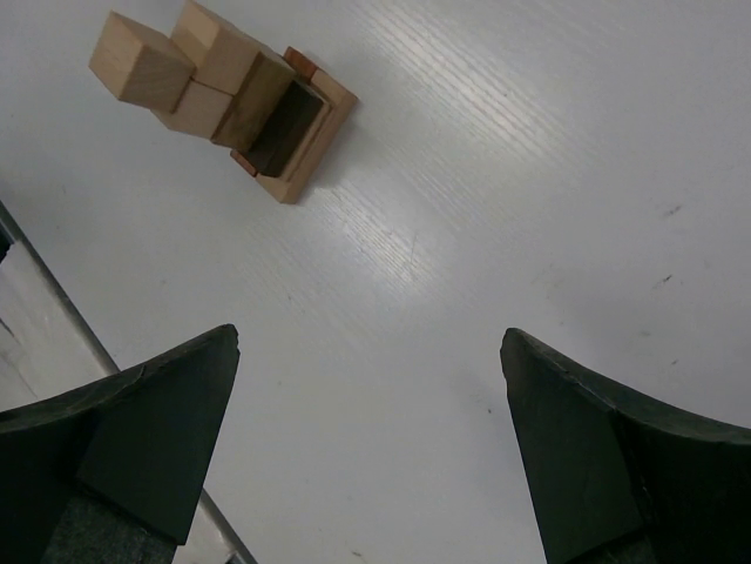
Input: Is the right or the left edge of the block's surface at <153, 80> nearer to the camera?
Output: the left edge
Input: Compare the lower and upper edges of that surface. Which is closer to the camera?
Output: the upper edge
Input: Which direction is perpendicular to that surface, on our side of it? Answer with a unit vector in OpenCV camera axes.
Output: (0.67, 0.66, -0.33)
